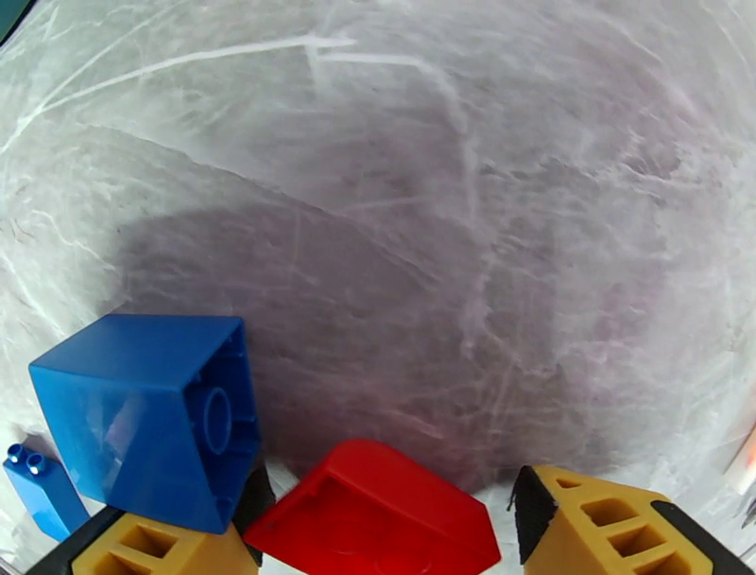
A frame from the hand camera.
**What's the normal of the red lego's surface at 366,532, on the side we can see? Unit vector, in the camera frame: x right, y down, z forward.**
x=0.03, y=0.13, z=-0.99

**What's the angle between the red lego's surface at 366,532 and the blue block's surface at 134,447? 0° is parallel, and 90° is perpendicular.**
4°

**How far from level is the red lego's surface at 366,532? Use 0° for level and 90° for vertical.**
8°

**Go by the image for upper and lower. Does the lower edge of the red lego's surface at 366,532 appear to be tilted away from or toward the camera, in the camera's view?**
away from the camera

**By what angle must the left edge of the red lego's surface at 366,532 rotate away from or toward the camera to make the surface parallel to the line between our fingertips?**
turn it away from the camera by 3°

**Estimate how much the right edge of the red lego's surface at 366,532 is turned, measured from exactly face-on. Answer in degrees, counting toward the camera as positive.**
-1

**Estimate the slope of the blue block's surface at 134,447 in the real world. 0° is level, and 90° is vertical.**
4°

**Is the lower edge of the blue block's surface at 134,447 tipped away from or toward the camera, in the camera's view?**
away from the camera

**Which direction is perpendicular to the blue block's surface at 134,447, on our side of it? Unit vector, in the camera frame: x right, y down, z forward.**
x=0.02, y=0.20, z=-0.98

